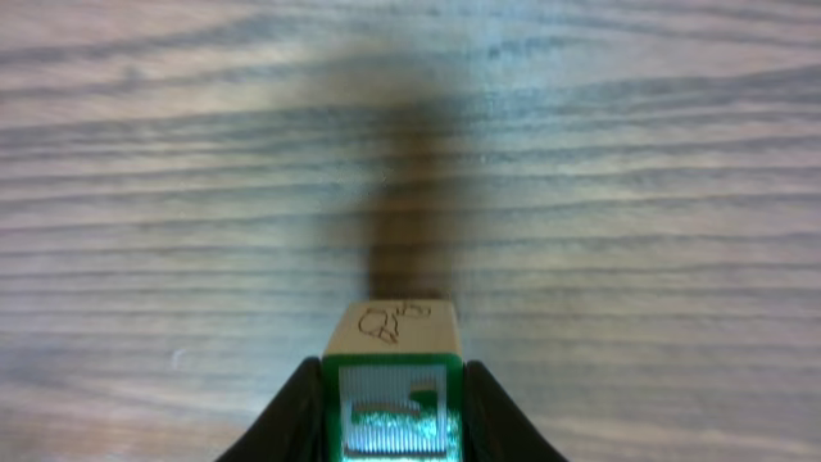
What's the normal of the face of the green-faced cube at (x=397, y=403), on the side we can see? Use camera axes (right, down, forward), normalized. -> [0.02, -0.08, -1.00]
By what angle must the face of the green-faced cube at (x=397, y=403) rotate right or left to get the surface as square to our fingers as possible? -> turn it left by 1°
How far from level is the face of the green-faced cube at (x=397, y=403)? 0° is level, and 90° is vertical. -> 19°
